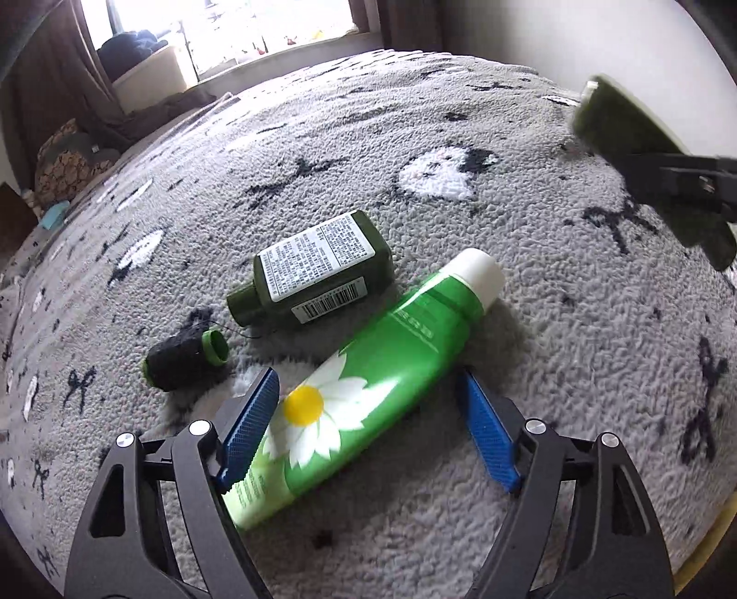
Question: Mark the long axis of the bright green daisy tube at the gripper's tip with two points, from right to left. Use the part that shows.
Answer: 487,254 and 225,513

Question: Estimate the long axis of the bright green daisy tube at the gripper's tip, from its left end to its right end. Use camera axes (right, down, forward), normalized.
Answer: [0.70, -0.67, 0.26]

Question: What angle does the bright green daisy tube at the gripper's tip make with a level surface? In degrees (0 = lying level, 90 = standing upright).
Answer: 2 deg

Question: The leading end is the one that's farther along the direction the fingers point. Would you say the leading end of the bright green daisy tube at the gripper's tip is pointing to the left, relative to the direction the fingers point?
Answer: no

